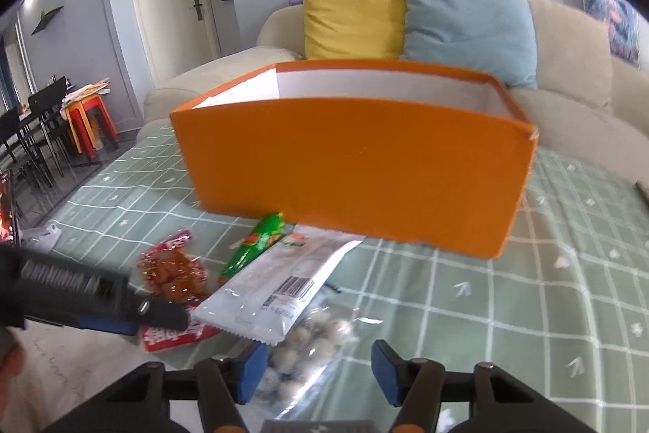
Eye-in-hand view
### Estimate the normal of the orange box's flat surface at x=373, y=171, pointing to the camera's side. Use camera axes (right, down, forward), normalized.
x=-0.33, y=0.60, z=-0.73

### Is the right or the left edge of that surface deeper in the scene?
left

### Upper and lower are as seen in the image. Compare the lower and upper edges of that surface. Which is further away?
lower

